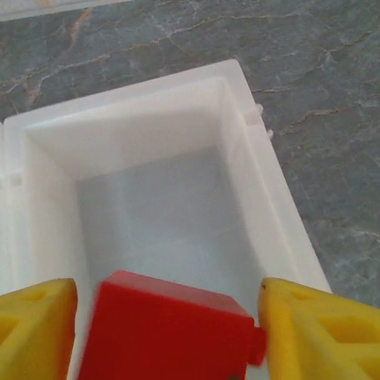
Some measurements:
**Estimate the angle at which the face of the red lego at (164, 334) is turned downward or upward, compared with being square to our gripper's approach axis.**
Up by 34°.

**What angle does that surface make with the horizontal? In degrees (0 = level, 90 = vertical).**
15°.

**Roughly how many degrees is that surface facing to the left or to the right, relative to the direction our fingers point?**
Left by 1°.

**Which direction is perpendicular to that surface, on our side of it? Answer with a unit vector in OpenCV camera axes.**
[0.05, -0.07, -1.00]

